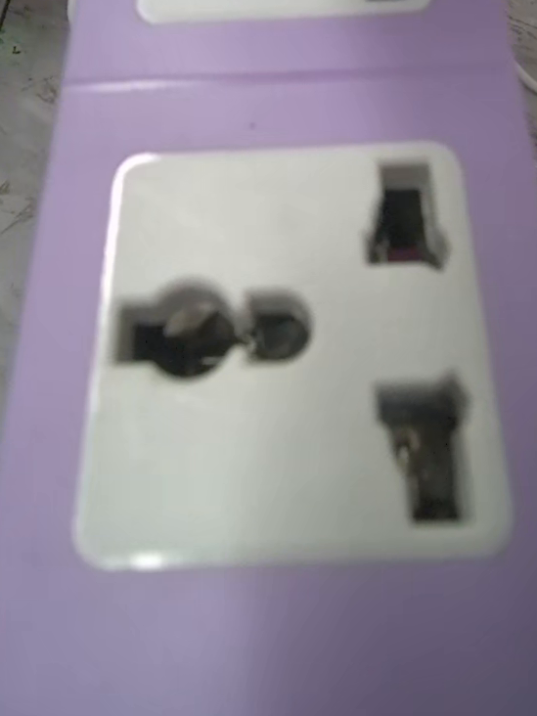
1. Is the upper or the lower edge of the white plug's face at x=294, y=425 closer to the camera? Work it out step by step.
Normal (right, down, forward): [-0.09, -0.27, -0.96]
Result: The lower edge.
